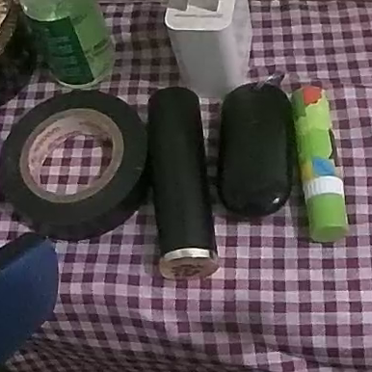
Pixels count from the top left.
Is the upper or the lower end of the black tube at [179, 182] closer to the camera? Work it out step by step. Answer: Ends: upper [170, 87]; lower [190, 278]
Axis, lower to upper (right, down, forward): x=-0.09, y=-0.87, z=0.48
Result: the lower end
